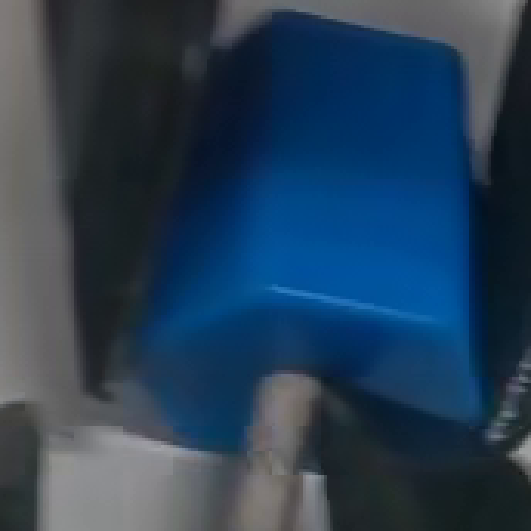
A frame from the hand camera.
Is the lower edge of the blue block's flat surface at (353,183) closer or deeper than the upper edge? closer
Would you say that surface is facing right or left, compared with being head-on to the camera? right
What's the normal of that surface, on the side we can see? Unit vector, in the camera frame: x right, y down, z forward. [0.25, -0.51, -0.82]
